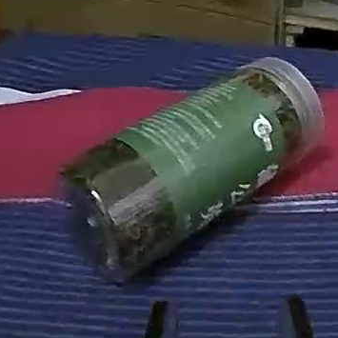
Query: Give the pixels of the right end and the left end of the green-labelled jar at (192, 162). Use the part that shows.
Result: (311, 83) and (75, 241)
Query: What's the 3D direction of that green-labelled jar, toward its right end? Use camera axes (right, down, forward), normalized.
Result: x=0.74, y=-0.49, z=0.46
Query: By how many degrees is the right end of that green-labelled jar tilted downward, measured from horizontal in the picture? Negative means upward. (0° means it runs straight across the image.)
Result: -34
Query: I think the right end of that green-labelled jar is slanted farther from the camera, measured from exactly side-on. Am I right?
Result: Yes
